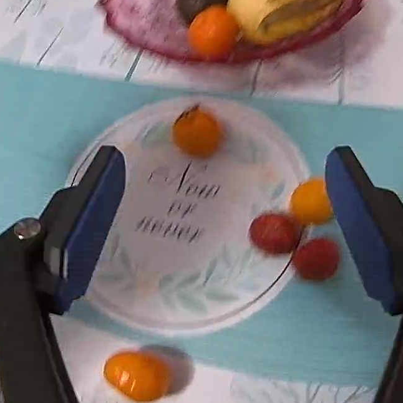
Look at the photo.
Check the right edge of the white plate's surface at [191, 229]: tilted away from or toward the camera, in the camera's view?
Toward the camera
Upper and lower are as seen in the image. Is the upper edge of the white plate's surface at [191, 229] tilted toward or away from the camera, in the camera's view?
Away from the camera
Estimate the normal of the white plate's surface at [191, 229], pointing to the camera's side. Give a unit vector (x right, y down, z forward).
[-0.17, -0.39, -0.90]
